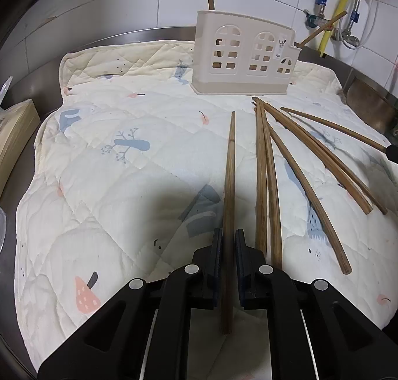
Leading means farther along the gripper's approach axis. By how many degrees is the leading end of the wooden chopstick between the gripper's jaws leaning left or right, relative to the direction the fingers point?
right by 2 degrees
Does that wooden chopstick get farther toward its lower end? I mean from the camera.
no
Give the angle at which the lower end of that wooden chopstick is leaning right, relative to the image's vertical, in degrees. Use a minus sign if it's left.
-2
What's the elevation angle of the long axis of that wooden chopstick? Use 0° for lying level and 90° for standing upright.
1 degree
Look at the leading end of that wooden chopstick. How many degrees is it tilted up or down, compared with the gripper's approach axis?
up by 36 degrees
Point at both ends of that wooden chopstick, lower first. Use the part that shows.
[225, 333] and [232, 110]
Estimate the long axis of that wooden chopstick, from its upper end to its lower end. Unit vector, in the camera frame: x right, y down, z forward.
[-0.13, 0.79, -0.61]
